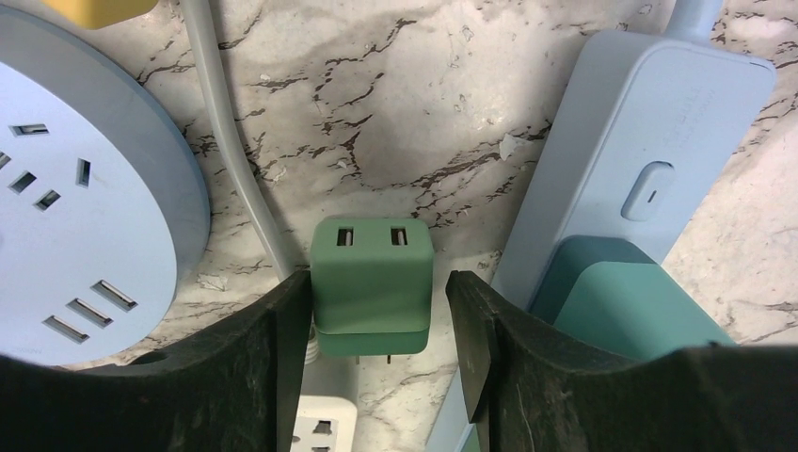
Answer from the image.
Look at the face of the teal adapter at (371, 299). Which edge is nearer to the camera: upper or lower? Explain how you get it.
Normal (right, down, forward): (0.04, 0.42, -0.90)
Result: Upper.
